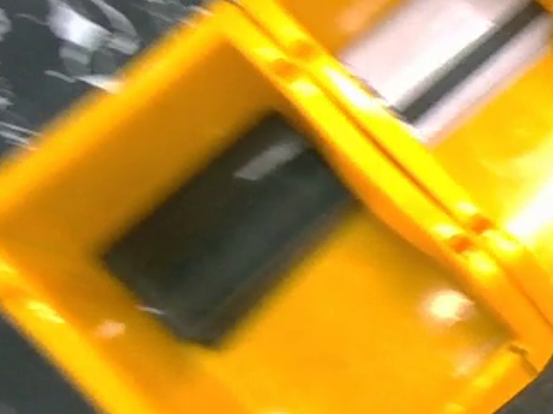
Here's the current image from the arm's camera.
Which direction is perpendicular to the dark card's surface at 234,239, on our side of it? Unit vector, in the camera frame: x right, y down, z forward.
(-0.22, -0.19, -0.96)

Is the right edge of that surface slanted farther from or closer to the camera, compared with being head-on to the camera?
Closer

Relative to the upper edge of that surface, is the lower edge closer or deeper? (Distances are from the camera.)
Closer

